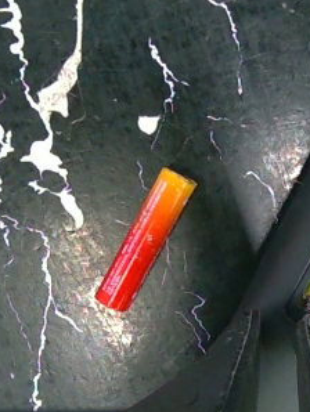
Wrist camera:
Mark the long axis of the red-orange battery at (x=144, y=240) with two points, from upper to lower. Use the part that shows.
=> (x=178, y=172) and (x=109, y=309)
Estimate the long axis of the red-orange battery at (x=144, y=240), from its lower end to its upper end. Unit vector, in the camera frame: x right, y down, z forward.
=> [0.44, -0.88, -0.17]
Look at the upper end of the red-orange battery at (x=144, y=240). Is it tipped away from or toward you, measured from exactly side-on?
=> Toward
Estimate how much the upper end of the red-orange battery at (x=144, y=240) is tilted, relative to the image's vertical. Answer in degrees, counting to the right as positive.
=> 26
